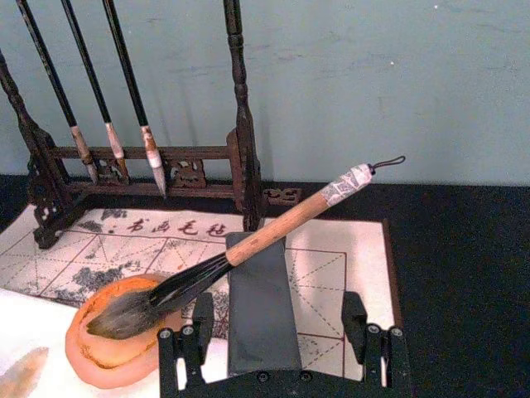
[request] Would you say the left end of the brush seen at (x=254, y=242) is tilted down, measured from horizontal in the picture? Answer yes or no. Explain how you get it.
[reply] Ends: left (x=93, y=342); right (x=400, y=151)
Result: Yes
